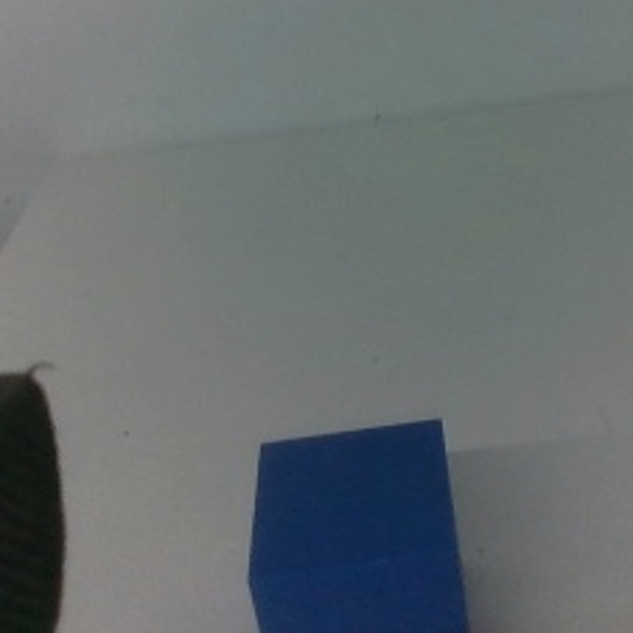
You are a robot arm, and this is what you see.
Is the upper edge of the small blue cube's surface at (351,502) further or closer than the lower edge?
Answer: further
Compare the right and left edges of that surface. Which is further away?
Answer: the left edge
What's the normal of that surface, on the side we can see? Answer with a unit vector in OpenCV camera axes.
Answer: (-0.17, -0.81, -0.55)
